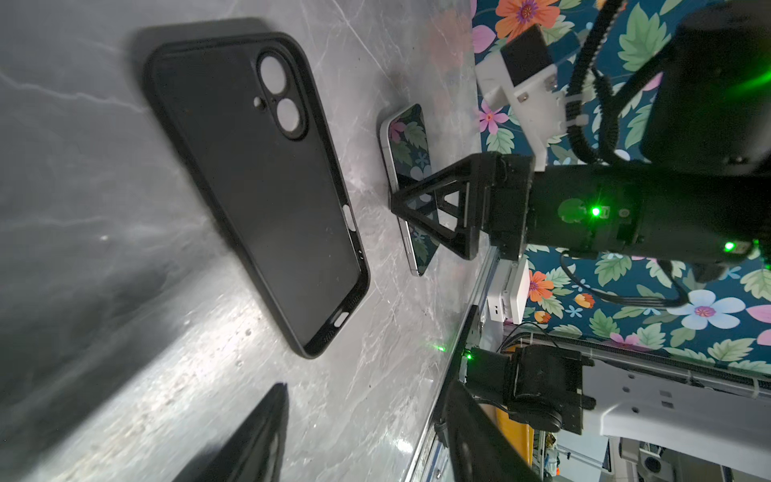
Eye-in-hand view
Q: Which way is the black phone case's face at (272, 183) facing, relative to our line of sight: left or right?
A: right
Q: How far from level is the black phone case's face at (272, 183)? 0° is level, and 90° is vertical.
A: 1 deg
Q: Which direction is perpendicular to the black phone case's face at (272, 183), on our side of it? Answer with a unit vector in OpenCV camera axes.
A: [0.85, 0.05, -0.52]
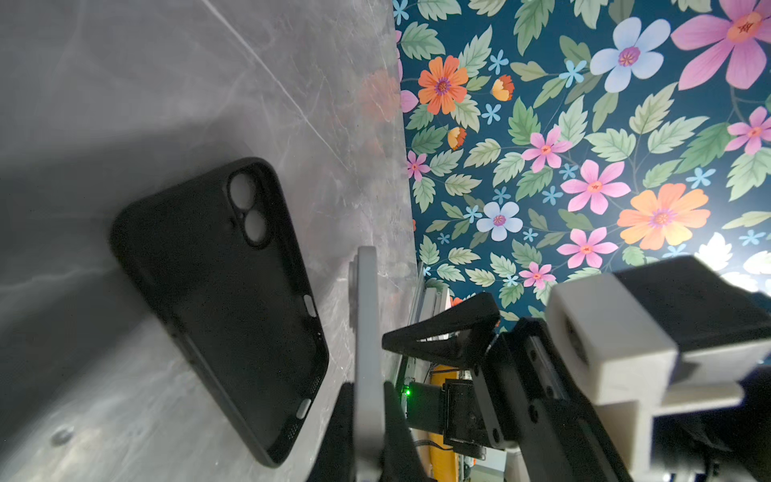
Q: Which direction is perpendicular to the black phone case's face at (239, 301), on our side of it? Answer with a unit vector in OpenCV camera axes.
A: [0.96, 0.01, -0.28]
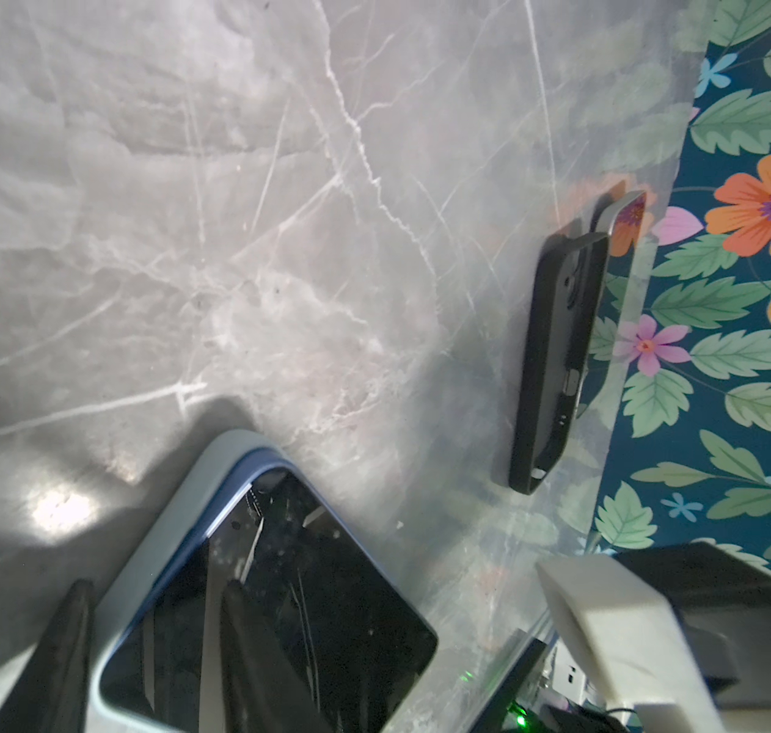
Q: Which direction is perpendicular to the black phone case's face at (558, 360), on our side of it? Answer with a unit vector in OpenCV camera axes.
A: [0.86, 0.21, -0.46]
